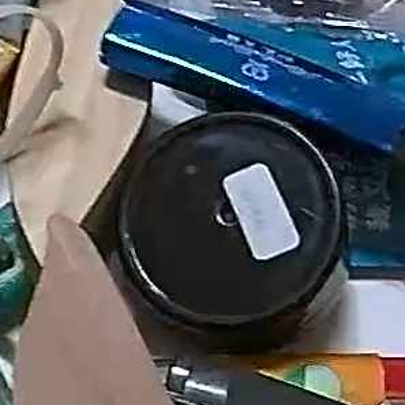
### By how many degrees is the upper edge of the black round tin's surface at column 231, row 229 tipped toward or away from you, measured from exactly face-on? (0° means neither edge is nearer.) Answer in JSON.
{"direction": "away", "degrees": 24}

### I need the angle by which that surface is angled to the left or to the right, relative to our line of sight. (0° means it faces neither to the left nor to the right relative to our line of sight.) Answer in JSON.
{"direction": "left", "degrees": 6}

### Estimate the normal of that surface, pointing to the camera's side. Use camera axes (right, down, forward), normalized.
x=-0.12, y=-0.43, z=-0.89

